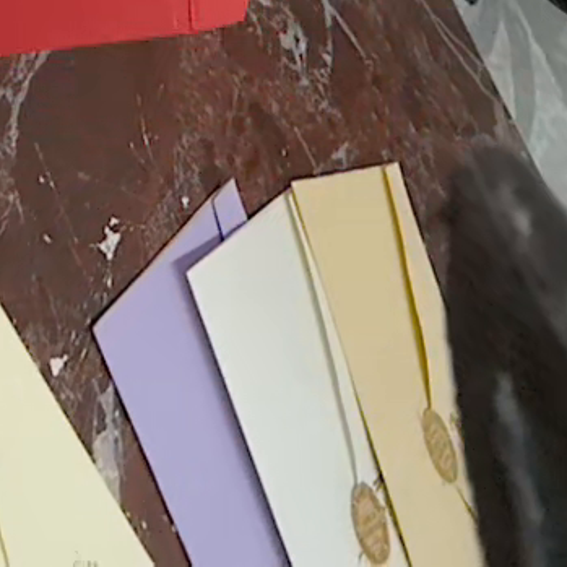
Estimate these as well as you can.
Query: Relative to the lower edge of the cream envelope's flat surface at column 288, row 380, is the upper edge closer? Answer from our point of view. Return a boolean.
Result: false
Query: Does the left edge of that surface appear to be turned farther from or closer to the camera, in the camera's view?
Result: closer
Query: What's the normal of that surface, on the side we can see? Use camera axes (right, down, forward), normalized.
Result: x=0.78, y=-0.26, z=-0.56
